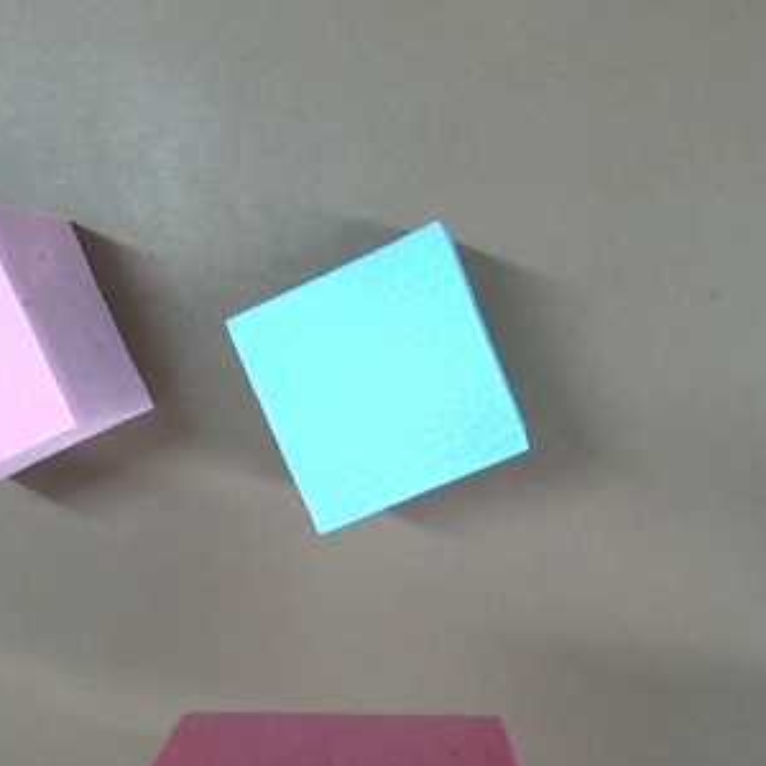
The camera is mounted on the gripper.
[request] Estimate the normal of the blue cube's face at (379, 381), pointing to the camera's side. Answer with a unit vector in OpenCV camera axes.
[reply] [-0.12, 0.05, -0.99]
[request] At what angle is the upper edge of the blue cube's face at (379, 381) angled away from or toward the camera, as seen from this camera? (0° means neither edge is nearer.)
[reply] 3° toward
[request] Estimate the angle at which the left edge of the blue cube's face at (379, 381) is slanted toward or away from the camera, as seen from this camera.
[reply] 7° away
